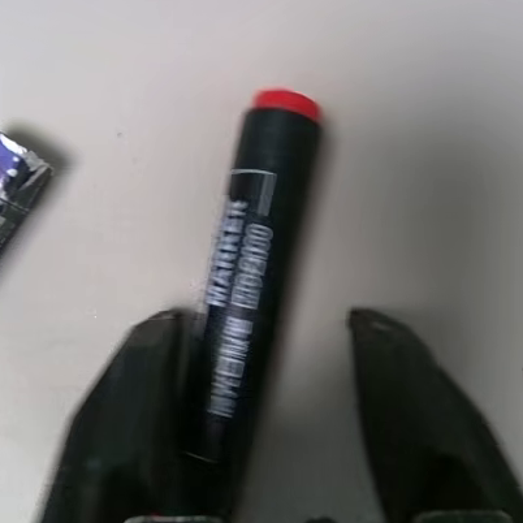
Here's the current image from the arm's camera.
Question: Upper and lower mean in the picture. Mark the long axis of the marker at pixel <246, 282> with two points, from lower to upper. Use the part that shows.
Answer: <206, 469> and <287, 90>

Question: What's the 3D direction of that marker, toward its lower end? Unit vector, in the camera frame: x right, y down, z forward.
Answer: x=-0.20, y=0.97, z=-0.15

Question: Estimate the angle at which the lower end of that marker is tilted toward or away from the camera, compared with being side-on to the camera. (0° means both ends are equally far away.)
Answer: 7° toward the camera

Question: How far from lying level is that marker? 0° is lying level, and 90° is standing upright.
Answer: 3°

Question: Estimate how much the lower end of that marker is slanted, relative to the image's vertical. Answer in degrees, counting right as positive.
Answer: -12

